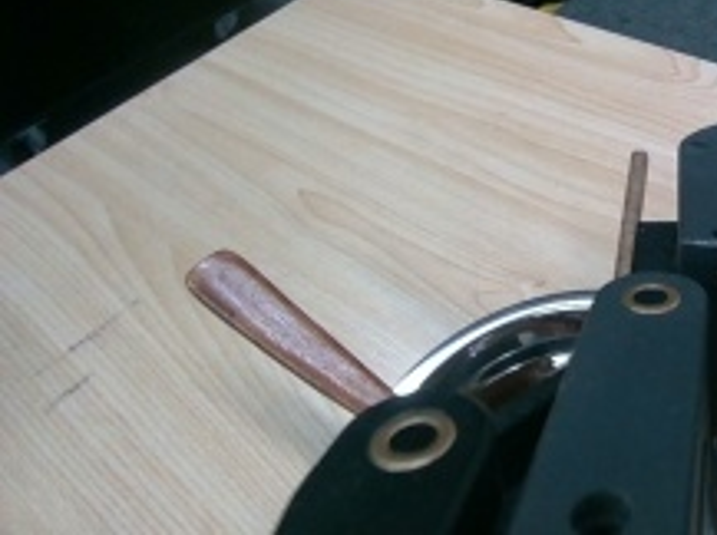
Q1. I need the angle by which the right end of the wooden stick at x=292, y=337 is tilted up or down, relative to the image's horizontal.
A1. 39° down

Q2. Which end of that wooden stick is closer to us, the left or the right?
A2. the right end

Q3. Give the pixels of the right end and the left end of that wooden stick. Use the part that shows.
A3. x=378, y=406 and x=200, y=263

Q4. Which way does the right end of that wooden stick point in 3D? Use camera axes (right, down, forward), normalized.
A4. [0.73, 0.64, -0.25]

